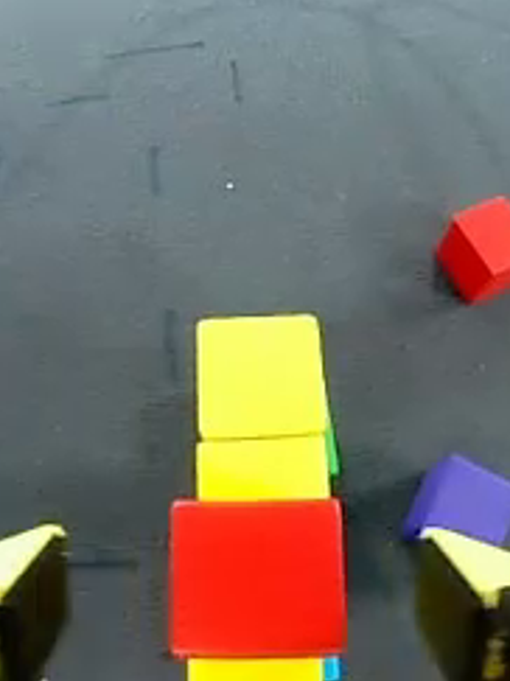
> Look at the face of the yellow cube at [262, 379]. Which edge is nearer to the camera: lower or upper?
lower
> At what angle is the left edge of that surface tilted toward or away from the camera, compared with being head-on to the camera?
1° toward
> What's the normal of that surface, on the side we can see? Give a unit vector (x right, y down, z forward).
[0.01, -0.34, -0.94]
